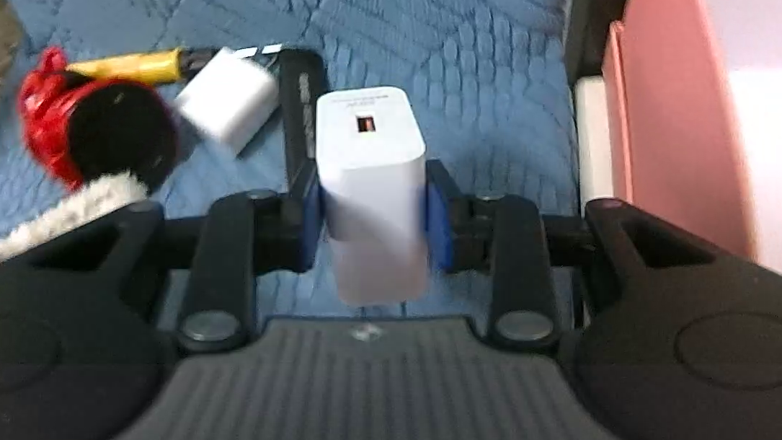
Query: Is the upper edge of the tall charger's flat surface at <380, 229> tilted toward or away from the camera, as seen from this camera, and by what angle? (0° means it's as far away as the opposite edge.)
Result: Toward by 39°.
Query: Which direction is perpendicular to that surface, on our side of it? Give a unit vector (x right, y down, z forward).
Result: x=0.11, y=0.61, z=-0.79
